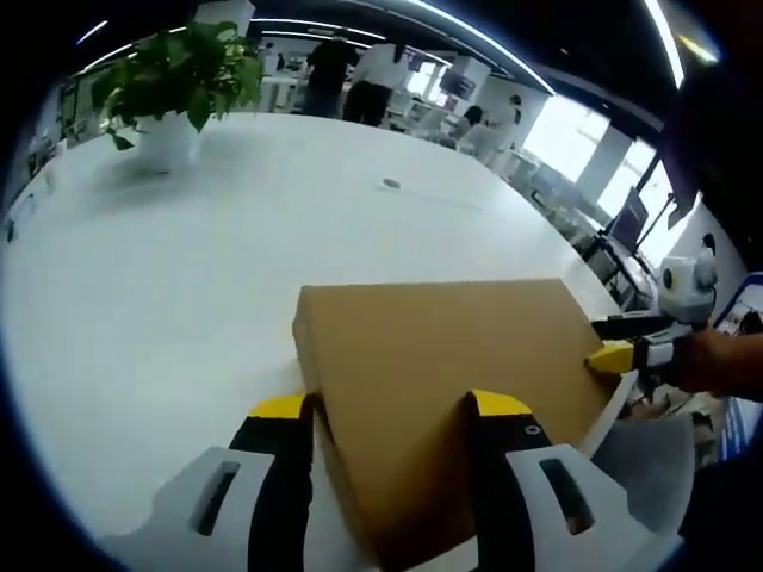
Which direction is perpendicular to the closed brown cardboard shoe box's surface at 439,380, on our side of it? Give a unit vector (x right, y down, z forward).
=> x=0.31, y=-0.61, z=-0.73
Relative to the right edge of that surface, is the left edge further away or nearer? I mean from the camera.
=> nearer
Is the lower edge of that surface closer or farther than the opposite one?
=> closer
